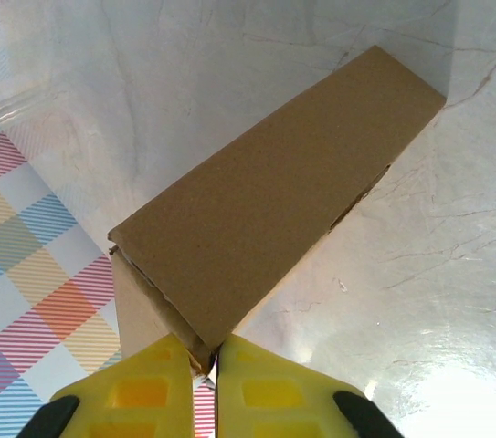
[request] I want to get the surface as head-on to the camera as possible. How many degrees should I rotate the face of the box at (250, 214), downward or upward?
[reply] turn it downward by 31°
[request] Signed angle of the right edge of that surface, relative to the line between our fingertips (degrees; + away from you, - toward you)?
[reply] 4
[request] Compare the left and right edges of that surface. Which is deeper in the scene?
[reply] the right edge
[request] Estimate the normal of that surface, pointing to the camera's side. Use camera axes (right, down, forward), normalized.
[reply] [0.17, -0.50, -0.85]
